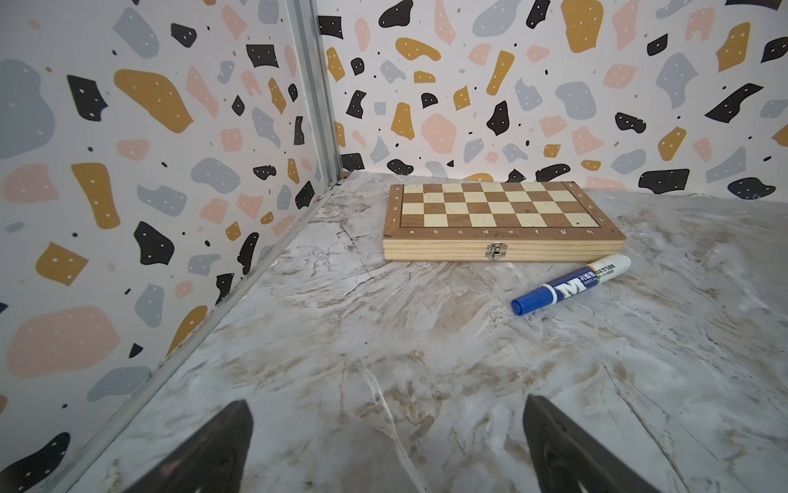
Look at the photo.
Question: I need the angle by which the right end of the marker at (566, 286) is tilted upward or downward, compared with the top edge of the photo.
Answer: 24° up

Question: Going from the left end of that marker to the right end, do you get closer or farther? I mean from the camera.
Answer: farther

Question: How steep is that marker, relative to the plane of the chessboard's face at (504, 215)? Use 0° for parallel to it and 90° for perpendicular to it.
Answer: 3°

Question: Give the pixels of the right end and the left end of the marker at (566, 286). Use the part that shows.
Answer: (630, 258) and (513, 309)

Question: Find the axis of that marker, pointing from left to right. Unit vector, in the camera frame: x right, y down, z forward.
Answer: [0.93, -0.30, 0.22]

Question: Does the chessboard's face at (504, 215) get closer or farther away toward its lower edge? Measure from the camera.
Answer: closer

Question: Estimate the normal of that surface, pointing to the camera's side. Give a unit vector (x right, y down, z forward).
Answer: [-0.05, -0.79, -0.61]

